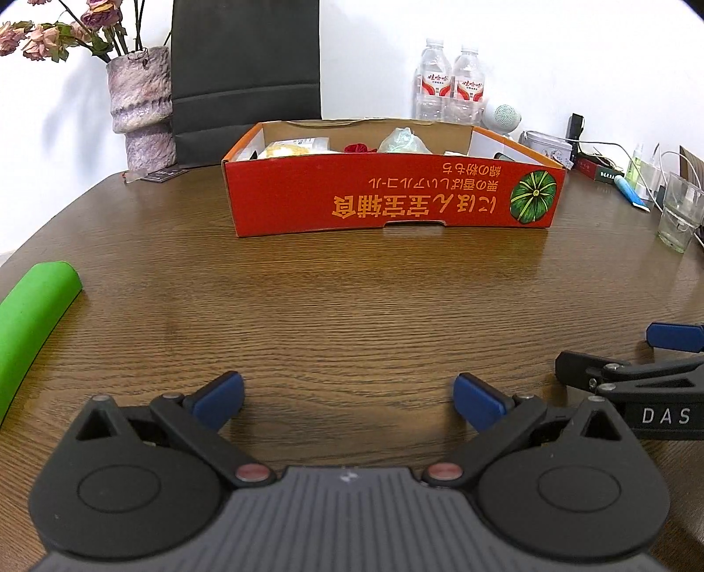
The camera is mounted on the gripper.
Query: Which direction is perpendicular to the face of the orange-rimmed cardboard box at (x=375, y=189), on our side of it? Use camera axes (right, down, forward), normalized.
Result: (0.12, 0.64, -0.76)
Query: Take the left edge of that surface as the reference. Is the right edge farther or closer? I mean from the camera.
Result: Farther.
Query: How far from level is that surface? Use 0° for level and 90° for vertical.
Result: 87°.
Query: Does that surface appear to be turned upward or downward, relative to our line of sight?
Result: Down.
